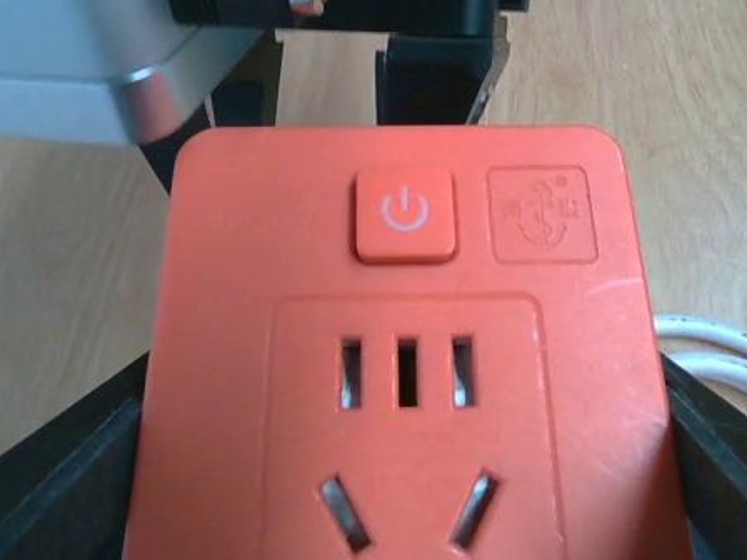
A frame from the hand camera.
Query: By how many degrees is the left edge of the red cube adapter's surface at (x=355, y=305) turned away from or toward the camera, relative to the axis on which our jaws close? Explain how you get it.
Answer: Normal (right, down, forward): x=-0.02, y=-0.22, z=-0.97
Line between the fingertips: x=1.00, y=0.02, z=-0.06
Result: 2° toward.
